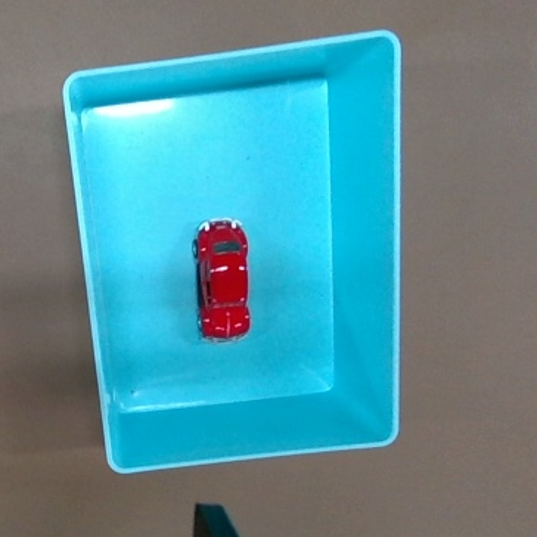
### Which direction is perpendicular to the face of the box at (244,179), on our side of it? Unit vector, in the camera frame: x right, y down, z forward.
x=0.29, y=0.16, z=-0.94

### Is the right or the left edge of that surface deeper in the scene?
The right edge

